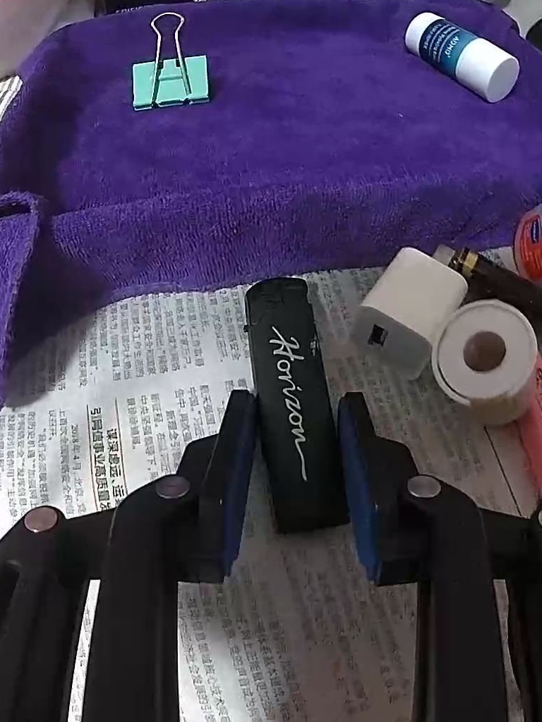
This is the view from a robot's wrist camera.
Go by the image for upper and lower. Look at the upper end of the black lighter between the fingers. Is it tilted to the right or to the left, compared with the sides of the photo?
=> To the left.
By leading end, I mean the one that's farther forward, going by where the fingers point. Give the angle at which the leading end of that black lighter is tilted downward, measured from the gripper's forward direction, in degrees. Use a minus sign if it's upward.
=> -41
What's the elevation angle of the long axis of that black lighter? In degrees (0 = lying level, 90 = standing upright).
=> 0°.
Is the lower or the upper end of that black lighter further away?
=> The upper end.
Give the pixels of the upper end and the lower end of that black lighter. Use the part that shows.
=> (273, 278) and (315, 529)
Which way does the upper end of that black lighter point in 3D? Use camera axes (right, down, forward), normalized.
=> (-0.13, -0.89, 0.43)
